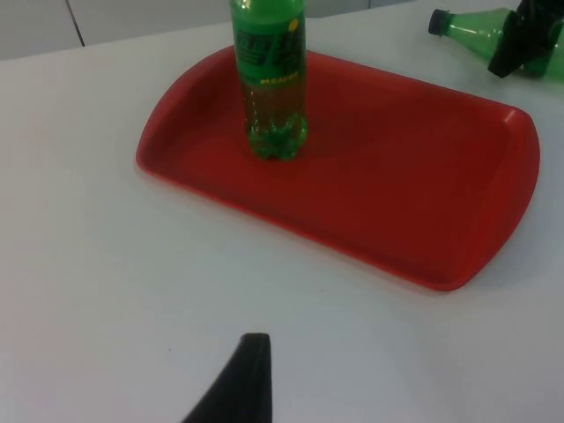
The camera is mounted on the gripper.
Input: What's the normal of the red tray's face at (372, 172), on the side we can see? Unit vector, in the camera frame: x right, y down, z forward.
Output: (-0.04, -0.65, -0.76)
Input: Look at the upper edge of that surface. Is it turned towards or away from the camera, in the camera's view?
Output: away from the camera
